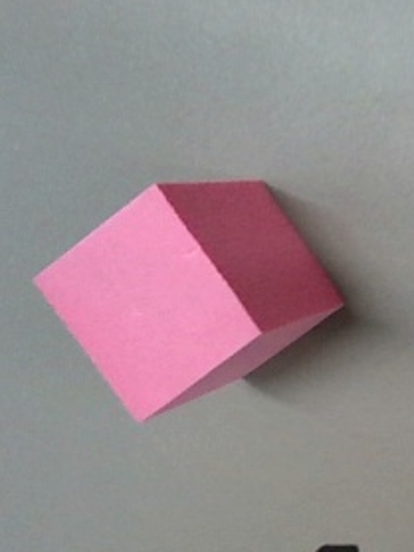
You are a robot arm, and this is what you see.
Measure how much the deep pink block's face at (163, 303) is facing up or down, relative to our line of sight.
Down by 11 degrees.
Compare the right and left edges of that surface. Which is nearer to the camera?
Right.
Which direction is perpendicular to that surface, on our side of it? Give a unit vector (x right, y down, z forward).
x=-0.57, y=0.12, z=-0.81
